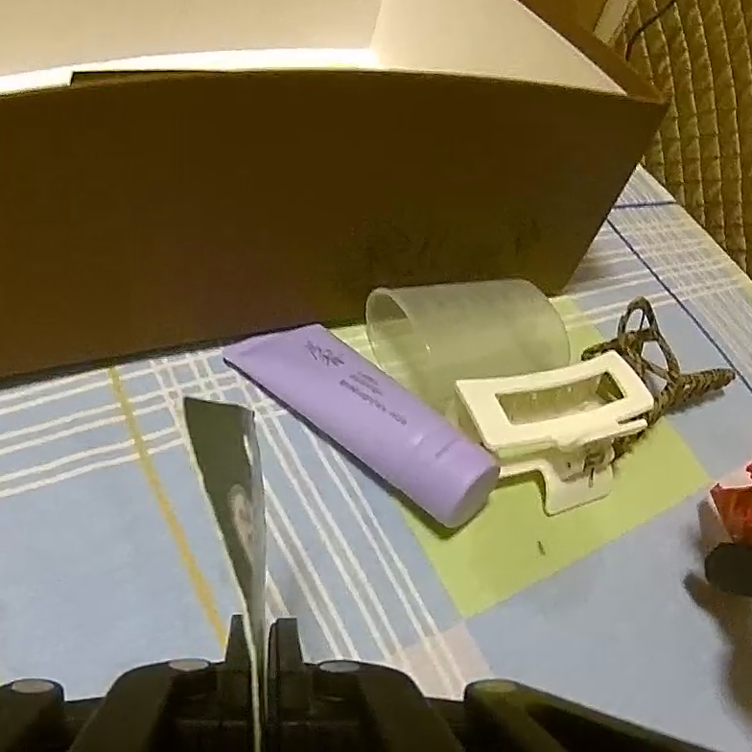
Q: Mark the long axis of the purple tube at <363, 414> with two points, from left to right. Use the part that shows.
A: <241, 324> and <483, 506>
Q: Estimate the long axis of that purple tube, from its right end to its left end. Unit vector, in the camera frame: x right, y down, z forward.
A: [-0.69, -0.48, 0.53]
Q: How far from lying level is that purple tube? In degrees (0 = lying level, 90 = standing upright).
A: 16°
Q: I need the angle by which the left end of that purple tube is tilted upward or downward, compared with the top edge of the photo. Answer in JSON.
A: {"direction": "up", "degrees": 37}
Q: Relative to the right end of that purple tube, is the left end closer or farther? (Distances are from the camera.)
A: Farther
